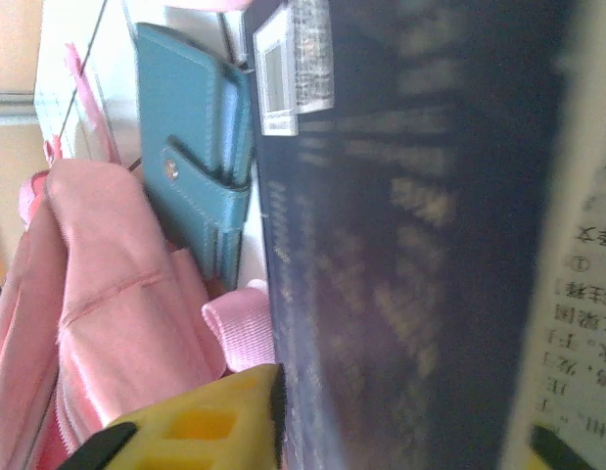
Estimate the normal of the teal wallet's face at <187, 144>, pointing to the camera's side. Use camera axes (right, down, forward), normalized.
x=-0.72, y=0.23, z=-0.66
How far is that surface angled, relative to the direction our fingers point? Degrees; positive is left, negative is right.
44
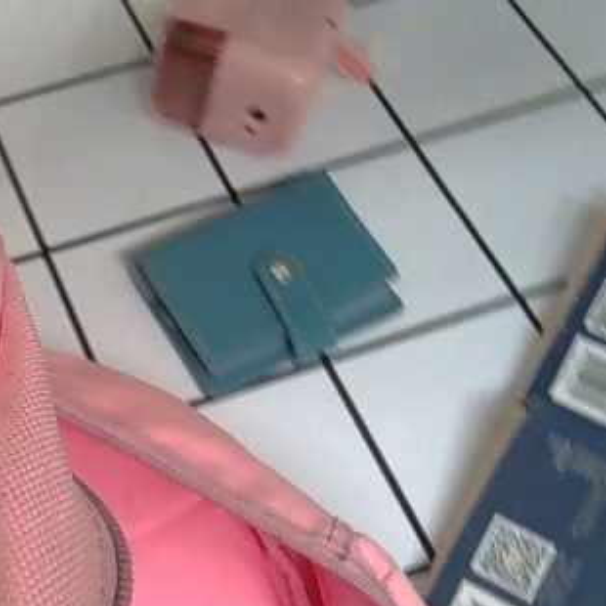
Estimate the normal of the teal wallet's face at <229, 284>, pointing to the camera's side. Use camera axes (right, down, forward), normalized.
x=0.30, y=-0.50, z=-0.81
